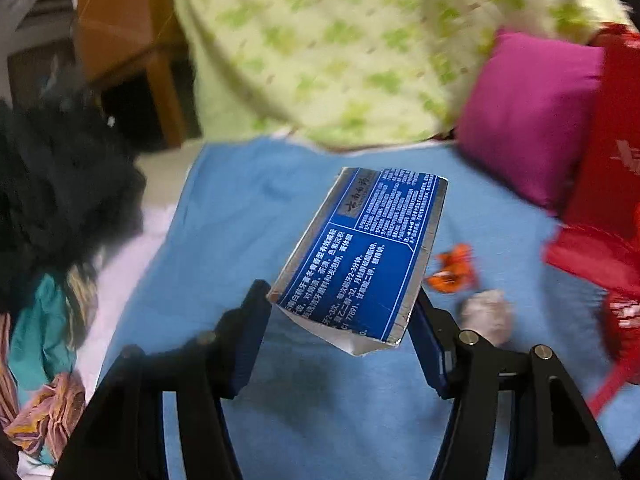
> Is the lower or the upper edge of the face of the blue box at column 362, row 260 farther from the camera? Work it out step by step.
Normal (right, down, forward): x=-0.16, y=-0.59, z=-0.79
Result: upper
